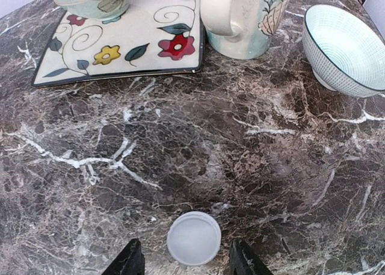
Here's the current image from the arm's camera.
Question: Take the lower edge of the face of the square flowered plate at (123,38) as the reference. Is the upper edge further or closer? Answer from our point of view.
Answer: Further.

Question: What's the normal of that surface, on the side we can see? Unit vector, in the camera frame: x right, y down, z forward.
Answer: (-0.05, -0.34, -0.94)

